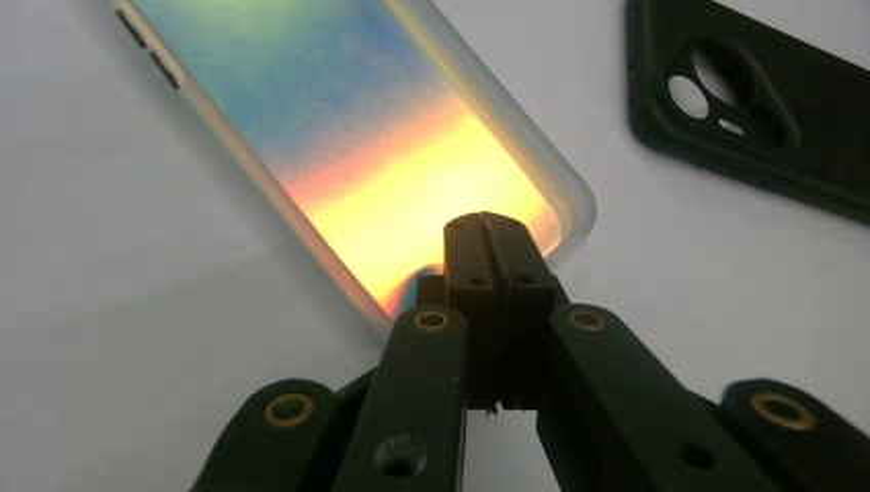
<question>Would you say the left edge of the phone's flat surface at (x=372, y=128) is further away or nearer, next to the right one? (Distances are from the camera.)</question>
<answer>Nearer</answer>
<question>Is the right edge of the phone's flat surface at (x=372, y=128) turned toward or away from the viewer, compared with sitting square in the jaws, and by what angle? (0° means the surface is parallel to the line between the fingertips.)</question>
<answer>17° away from the viewer</answer>
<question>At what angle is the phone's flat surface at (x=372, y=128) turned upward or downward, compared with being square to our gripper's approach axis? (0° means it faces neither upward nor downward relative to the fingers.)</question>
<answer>36° upward</answer>
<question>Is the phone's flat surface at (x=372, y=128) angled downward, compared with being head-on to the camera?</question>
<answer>No</answer>
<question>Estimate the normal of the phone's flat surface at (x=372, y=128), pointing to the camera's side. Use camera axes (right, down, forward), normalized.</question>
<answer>x=0.29, y=-0.31, z=-0.91</answer>
